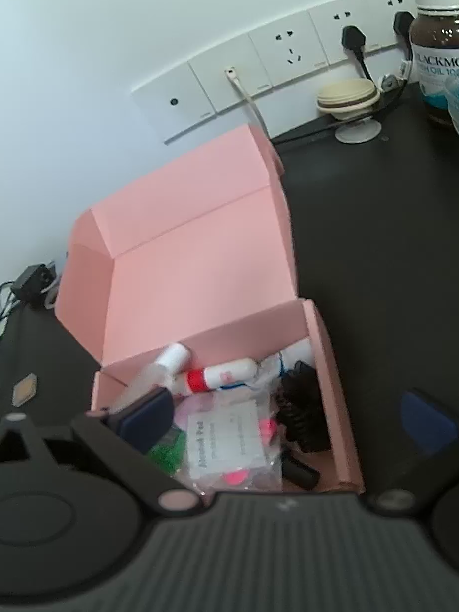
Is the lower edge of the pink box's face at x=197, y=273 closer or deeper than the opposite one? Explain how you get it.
Normal (right, down, forward): [-0.45, -0.45, -0.77]
Result: closer
